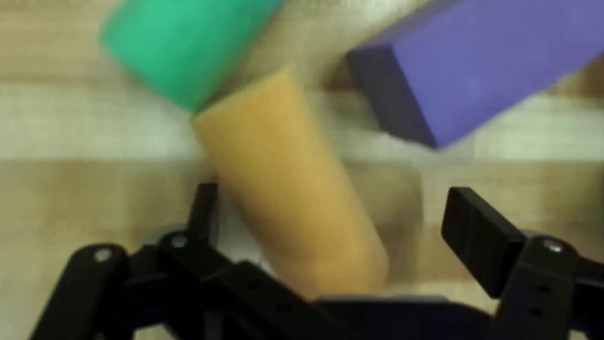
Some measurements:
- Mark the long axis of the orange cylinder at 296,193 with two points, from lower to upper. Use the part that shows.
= 352,306 and 244,87
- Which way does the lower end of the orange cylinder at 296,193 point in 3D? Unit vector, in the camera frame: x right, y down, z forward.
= x=0.41, y=0.86, z=0.32
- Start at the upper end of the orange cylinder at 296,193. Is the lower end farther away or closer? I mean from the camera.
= Farther away.
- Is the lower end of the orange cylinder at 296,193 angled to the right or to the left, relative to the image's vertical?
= Right.
